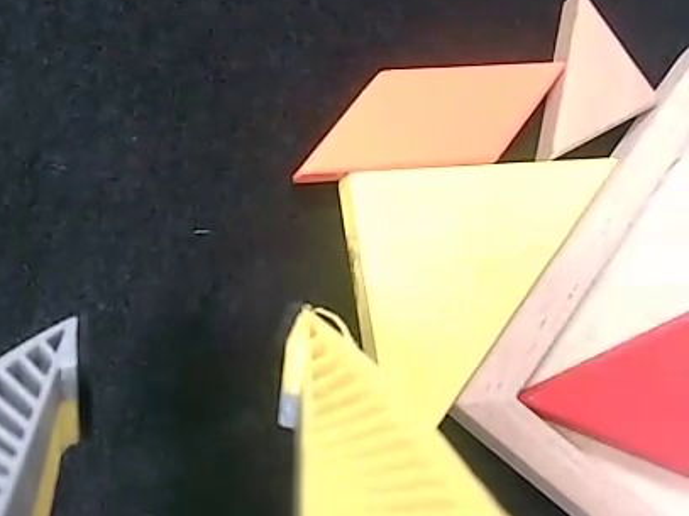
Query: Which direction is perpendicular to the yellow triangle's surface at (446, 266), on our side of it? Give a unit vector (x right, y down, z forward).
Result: (0.34, -0.18, -0.92)
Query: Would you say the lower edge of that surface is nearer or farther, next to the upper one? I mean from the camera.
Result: nearer
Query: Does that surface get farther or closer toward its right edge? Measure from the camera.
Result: farther
